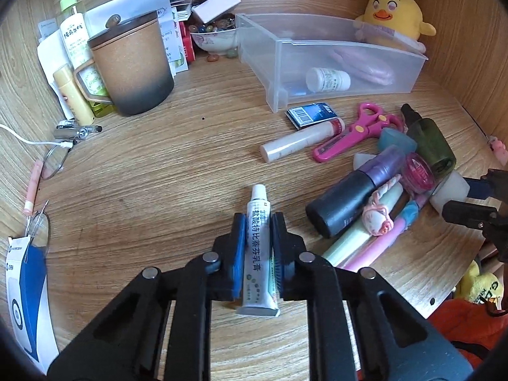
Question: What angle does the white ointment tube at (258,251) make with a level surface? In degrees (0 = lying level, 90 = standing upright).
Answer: 3 degrees

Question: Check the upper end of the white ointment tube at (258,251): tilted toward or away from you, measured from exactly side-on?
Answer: away

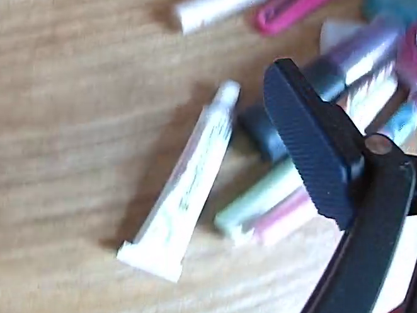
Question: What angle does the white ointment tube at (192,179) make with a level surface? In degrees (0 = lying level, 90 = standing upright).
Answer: 3 degrees

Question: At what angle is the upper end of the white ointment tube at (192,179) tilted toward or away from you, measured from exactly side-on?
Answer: away by 8 degrees

